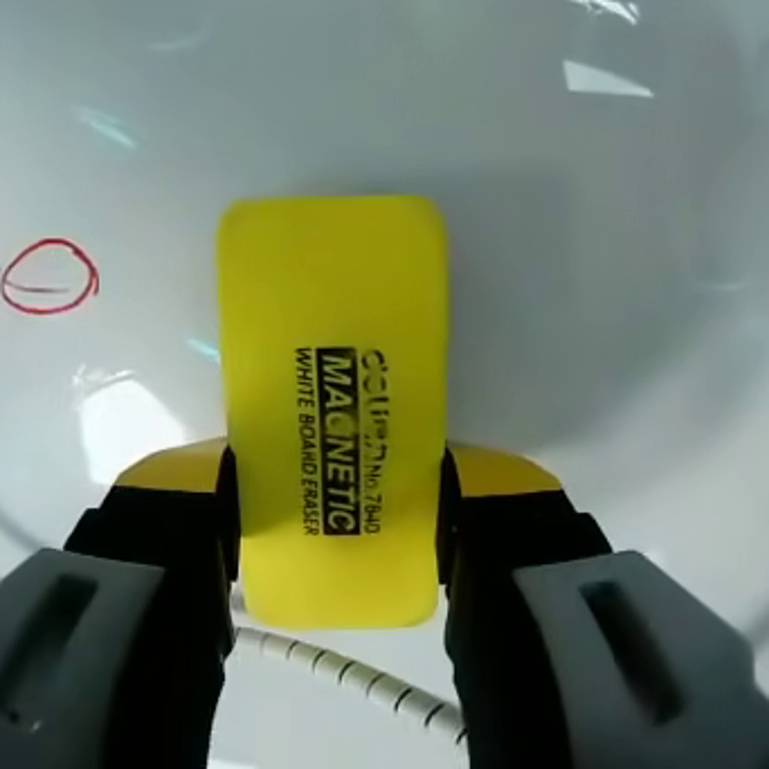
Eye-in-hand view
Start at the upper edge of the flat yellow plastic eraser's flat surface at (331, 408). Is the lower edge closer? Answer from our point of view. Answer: no
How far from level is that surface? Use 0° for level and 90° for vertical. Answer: 2 degrees
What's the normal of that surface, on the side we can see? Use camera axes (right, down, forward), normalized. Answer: [0.08, 0.25, -0.97]
